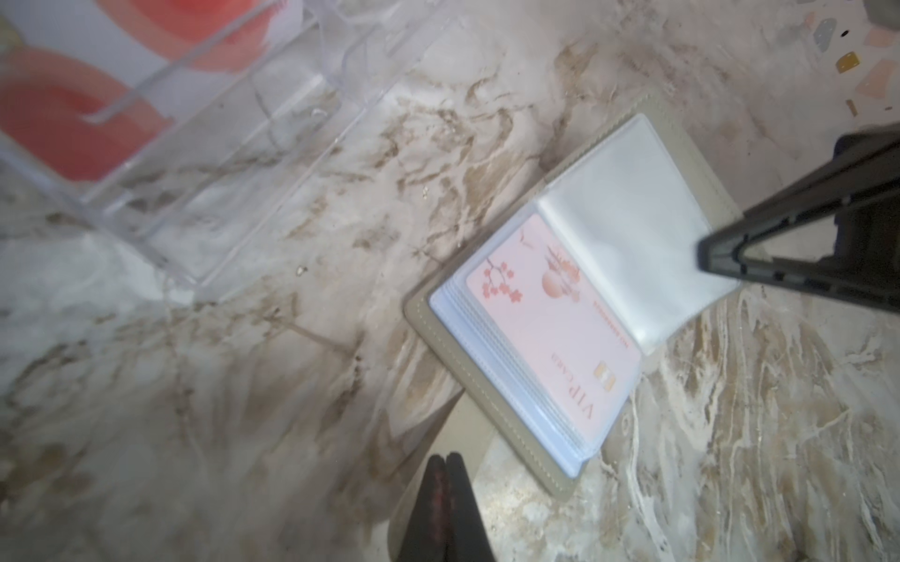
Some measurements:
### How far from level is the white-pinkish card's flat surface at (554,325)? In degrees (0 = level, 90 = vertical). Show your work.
Normal (right, down, forward): x=0.40, y=-0.24, z=-0.89
Up: x=0.38, y=-0.26, z=-0.88
Result: 2°

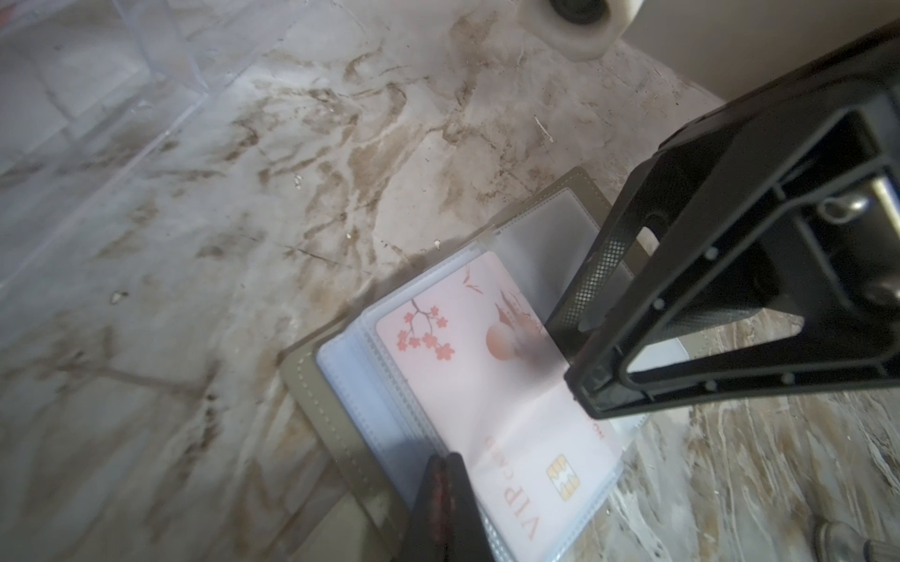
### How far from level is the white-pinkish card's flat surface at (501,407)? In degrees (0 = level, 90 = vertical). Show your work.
Normal (right, down, forward): x=0.33, y=-0.34, z=-0.88
Up: x=0.37, y=-0.38, z=-0.85
Result: 4°

